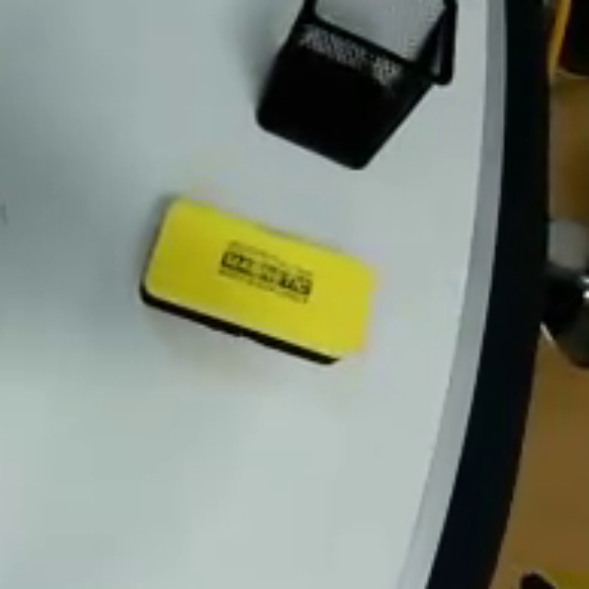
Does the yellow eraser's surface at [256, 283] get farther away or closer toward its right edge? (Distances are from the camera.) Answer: Farther away.
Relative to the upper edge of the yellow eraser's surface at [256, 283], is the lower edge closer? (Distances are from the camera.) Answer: Yes.
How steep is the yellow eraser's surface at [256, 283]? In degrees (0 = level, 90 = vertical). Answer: 2 degrees.
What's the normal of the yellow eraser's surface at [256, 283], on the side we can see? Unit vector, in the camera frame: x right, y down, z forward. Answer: x=0.32, y=-0.29, z=-0.90
